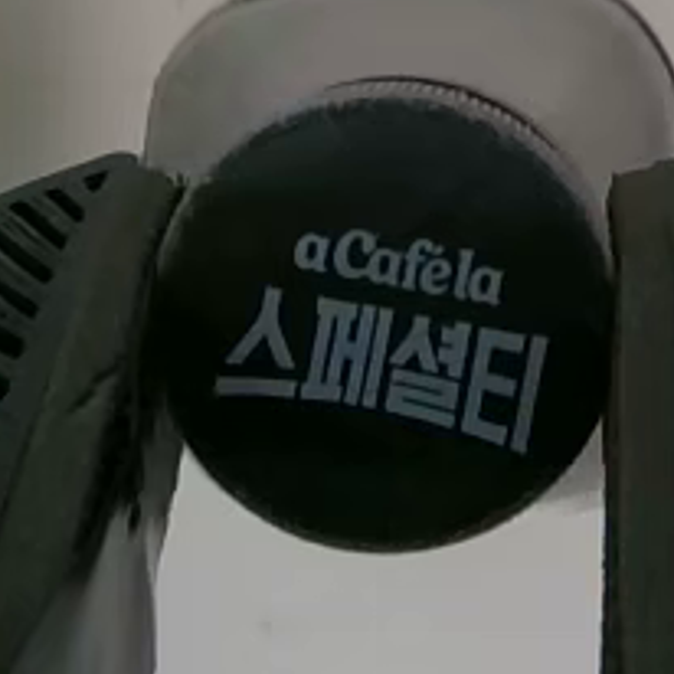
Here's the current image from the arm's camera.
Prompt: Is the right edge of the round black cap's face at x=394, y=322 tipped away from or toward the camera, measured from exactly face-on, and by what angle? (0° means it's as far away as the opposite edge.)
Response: 7 deg toward

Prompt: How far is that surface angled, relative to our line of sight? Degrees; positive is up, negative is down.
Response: -8

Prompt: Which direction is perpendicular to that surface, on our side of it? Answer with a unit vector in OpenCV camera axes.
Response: (-0.16, 0.14, -0.98)

